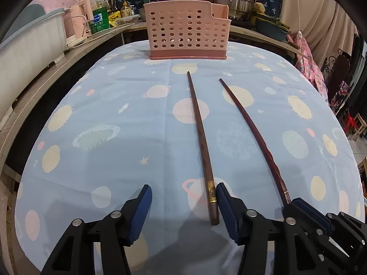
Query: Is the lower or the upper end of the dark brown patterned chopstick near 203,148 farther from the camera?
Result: upper
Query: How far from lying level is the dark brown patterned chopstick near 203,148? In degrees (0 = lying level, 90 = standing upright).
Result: 0 degrees
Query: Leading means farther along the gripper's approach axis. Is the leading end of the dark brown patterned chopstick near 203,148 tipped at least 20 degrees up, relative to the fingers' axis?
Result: yes
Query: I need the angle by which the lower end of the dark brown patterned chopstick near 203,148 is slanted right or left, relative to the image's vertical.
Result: 10 degrees right
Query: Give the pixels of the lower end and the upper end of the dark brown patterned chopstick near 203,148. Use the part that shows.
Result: 215,225 and 187,71
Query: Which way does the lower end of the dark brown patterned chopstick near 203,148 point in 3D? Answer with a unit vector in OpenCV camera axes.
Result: (0.08, 0.80, -0.60)
